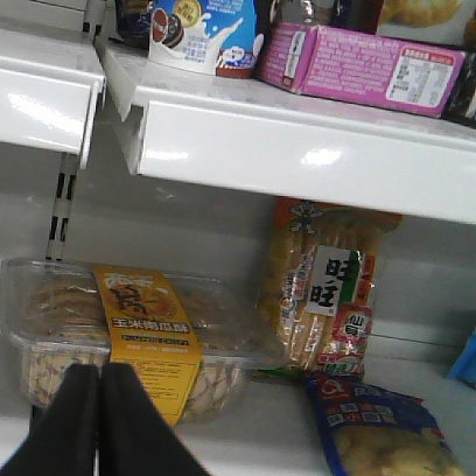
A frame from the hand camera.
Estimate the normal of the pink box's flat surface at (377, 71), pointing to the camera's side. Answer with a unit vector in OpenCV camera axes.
x=0.28, y=0.34, z=-0.90

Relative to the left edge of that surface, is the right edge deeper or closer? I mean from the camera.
deeper

